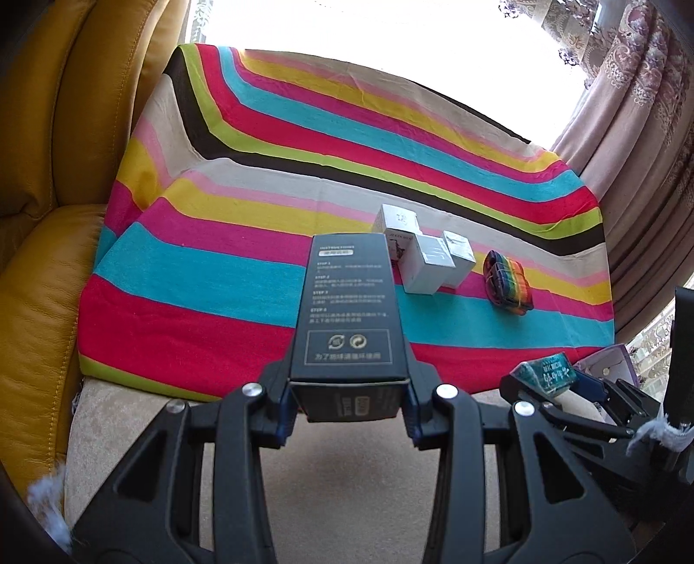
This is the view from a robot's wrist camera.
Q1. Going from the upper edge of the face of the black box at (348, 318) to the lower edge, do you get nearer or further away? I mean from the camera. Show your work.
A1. Normal (right, down, forward): x=-0.02, y=-0.73, z=-0.69
Result: Nearer.

